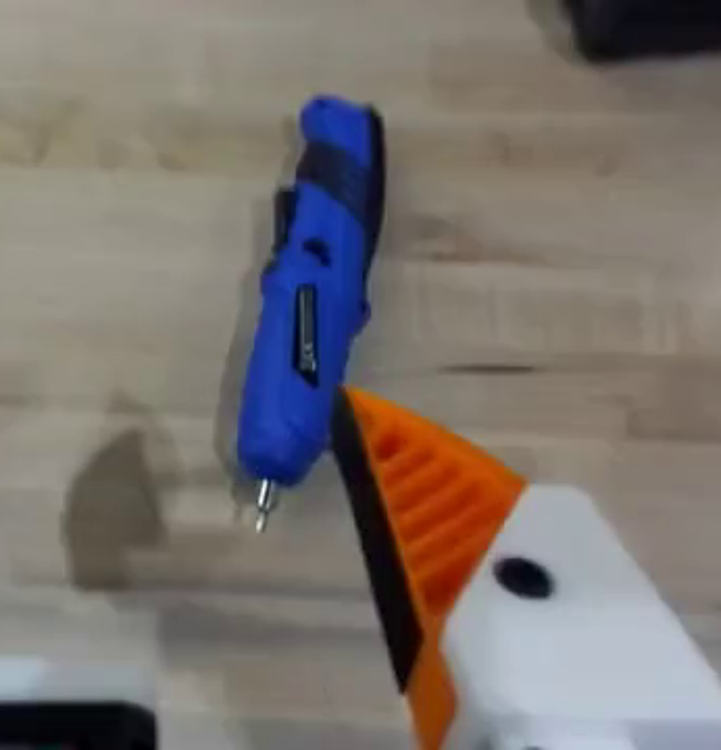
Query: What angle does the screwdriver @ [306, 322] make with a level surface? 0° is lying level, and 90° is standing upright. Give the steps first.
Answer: Ends: upper [362, 101]; lower [252, 530]
Axis, lower to upper (right, down, forward): x=0.22, y=-0.94, z=0.27
Up: x=0.25, y=-0.16, z=-0.96
Result: 3°
